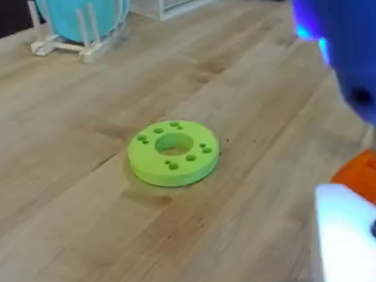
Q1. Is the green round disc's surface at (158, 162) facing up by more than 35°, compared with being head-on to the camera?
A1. Yes.

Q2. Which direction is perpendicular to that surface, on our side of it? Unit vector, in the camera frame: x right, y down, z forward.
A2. x=-0.07, y=-0.77, z=-0.64

